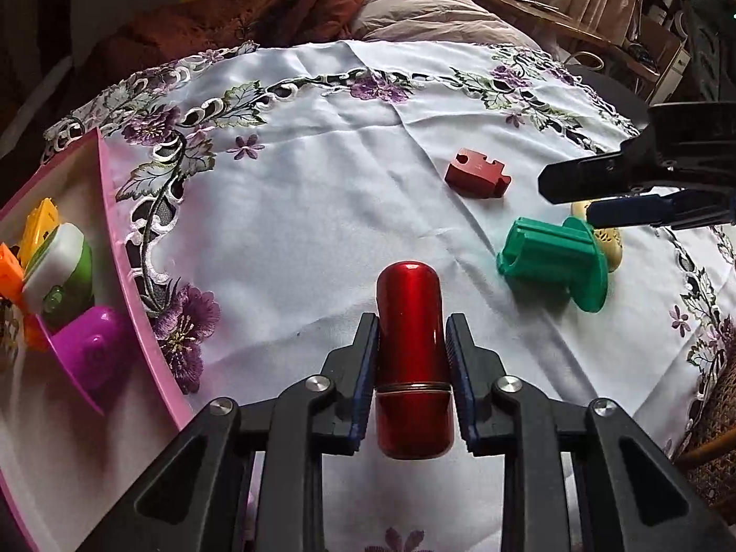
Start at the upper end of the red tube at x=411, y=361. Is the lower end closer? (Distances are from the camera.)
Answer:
yes
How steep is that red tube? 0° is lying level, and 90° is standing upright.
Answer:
3 deg
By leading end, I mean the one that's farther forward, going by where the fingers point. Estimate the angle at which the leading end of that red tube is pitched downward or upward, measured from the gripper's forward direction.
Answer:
41 deg up
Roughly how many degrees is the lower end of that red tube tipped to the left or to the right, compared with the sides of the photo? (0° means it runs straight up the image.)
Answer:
4 deg right
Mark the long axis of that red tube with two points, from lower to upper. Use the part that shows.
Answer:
x=418, y=459 and x=405, y=261
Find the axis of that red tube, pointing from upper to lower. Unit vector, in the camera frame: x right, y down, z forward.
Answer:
(0.00, 0.90, -0.45)
